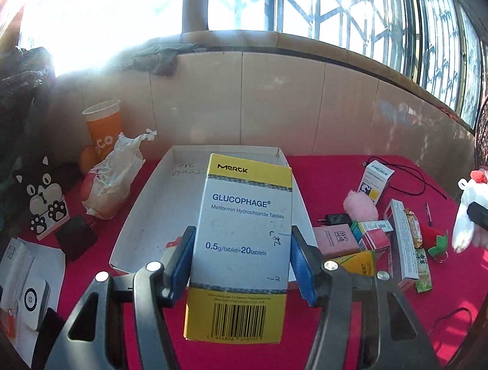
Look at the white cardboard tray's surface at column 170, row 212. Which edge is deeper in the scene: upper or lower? The upper edge.
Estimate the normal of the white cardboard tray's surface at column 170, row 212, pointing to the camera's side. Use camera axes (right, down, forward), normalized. x=0.05, y=-0.79, z=-0.61
